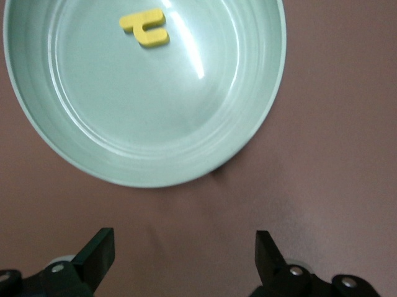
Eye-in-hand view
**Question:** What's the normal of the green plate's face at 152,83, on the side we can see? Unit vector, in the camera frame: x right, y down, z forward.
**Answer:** (-0.07, 0.11, -0.99)

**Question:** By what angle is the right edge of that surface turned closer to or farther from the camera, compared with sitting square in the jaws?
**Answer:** closer by 3°

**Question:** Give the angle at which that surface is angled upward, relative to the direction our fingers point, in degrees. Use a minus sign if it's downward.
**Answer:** -2

